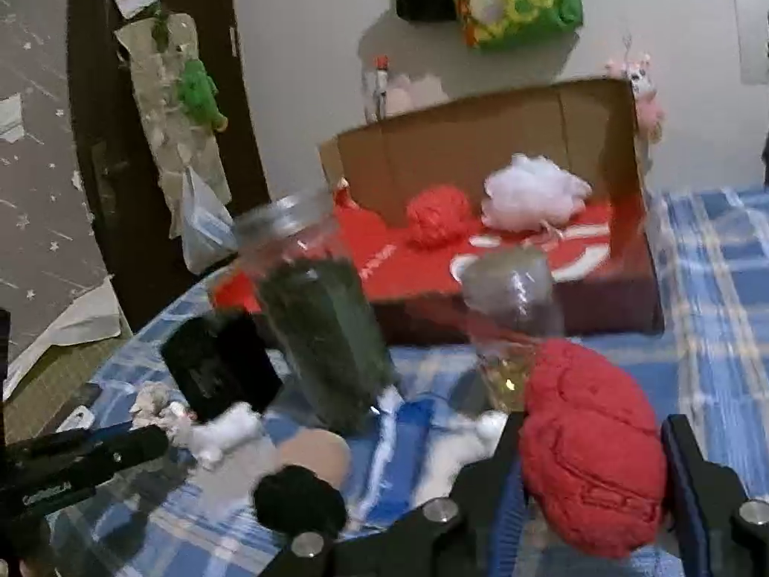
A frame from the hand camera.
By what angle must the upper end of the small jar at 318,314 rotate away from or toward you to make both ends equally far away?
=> turn it 19 degrees away from me
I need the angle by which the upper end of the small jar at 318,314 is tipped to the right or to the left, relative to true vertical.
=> 0 degrees
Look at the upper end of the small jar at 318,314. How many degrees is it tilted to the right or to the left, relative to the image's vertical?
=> 24 degrees left
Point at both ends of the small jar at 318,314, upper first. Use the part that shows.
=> 275,200 and 373,423
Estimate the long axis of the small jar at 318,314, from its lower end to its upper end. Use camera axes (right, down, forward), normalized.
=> (-0.35, -0.88, -0.32)
